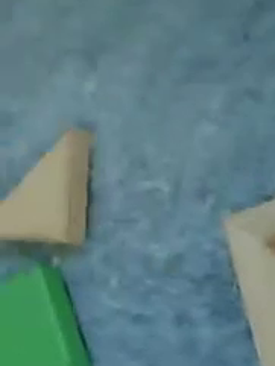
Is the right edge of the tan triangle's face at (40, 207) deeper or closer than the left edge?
Closer
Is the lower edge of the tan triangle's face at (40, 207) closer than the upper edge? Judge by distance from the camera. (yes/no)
Yes
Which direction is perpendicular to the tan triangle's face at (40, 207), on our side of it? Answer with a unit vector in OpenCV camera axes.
x=-0.63, y=-0.17, z=-0.75
